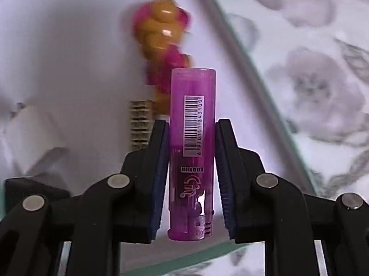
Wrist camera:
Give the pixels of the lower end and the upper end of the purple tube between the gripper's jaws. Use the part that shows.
(189, 241) and (194, 68)
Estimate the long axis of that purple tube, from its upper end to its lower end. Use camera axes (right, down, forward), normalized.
x=-0.03, y=1.00, z=0.09
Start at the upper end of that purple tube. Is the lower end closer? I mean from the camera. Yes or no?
no
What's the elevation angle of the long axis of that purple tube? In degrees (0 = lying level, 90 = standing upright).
5 degrees
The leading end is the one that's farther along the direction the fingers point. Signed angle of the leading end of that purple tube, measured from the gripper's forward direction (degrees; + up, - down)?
63
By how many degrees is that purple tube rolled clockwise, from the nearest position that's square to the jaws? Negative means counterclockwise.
1
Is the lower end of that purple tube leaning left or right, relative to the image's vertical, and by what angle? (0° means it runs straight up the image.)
left by 2 degrees
